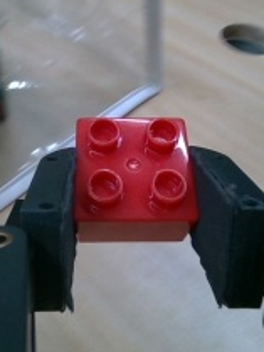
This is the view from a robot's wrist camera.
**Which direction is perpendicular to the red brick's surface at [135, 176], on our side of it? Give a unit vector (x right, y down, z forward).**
(0.04, -0.50, -0.87)

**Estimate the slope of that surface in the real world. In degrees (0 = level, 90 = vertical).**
7 degrees

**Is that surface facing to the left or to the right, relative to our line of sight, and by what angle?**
Right by 3 degrees

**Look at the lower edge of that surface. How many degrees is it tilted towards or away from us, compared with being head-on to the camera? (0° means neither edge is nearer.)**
Towards by 30 degrees

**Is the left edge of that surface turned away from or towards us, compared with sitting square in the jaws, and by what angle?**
Away by 2 degrees

